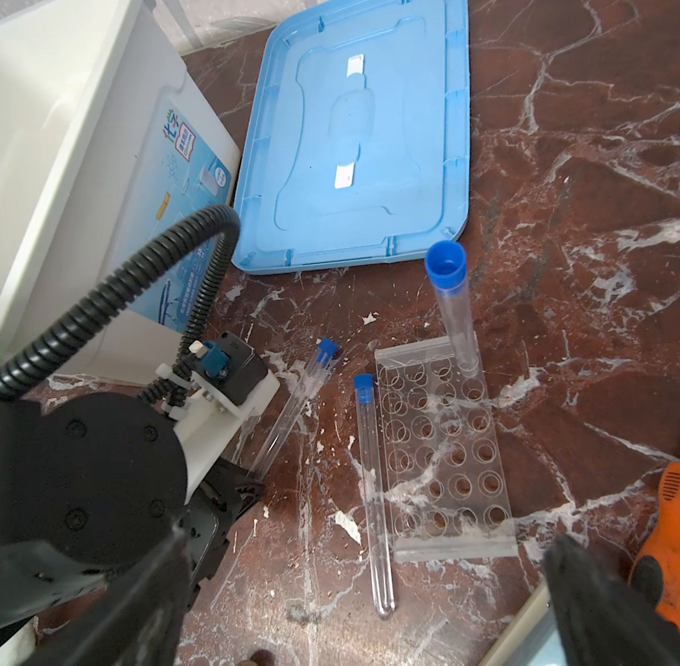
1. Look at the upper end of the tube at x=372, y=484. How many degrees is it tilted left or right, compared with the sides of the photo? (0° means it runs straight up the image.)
5° left.
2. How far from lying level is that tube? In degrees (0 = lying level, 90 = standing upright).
1°.
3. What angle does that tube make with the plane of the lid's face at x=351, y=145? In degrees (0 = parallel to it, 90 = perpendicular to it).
1°.
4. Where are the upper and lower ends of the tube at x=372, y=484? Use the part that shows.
x=362, y=374 and x=385, y=618
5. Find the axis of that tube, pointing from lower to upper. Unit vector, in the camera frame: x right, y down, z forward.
[-0.08, -0.94, 0.34]
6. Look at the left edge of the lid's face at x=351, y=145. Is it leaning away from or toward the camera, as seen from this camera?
Away.
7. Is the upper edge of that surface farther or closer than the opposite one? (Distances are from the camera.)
Farther.
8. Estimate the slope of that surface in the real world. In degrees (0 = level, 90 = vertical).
0°.
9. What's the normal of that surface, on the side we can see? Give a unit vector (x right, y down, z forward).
[-0.38, -0.31, -0.87]
